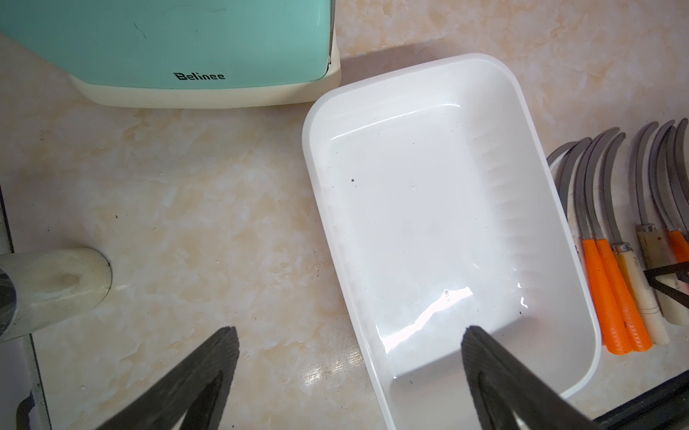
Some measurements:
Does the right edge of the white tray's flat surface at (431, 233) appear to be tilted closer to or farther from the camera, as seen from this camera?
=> Farther from the camera.
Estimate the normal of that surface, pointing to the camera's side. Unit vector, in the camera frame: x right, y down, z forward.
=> (0.13, -0.03, -0.99)
